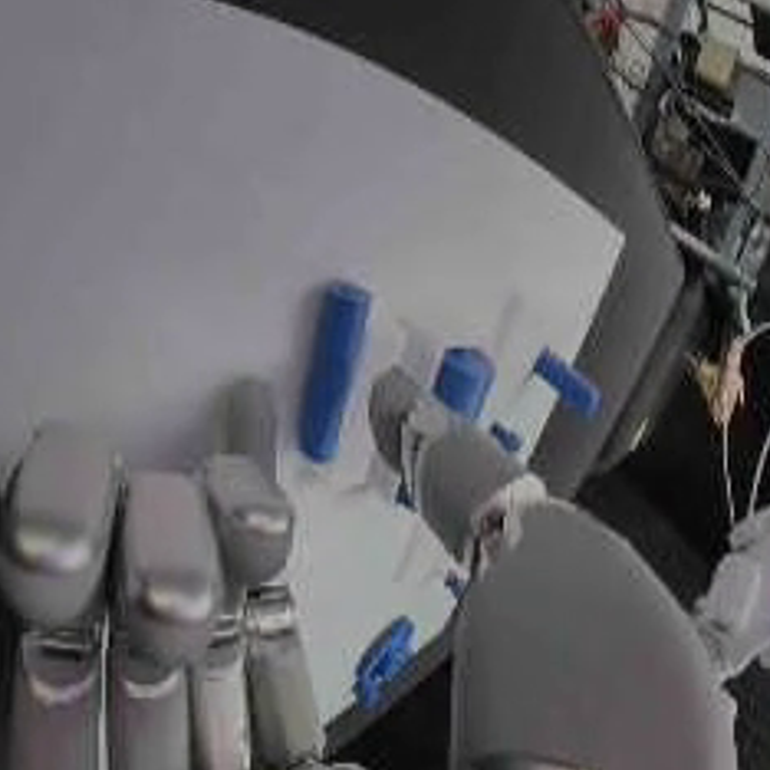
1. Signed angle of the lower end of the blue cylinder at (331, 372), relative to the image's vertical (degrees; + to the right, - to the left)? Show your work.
Ends: lower (312, 460); upper (351, 283)
Result: -12
